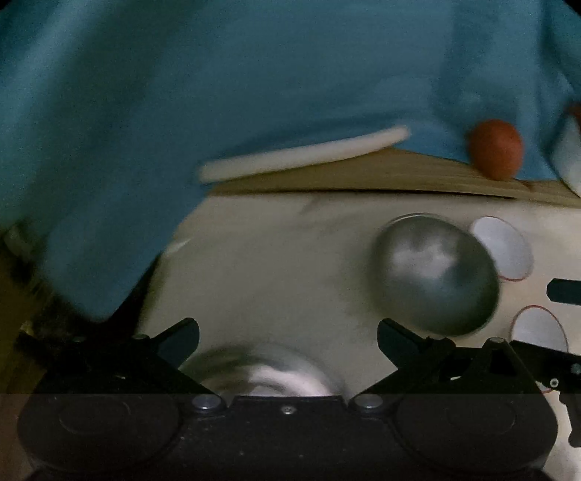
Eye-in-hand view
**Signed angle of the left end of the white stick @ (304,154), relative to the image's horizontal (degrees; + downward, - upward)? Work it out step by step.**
Ends: left (199,179); right (410,140)
Result: 10

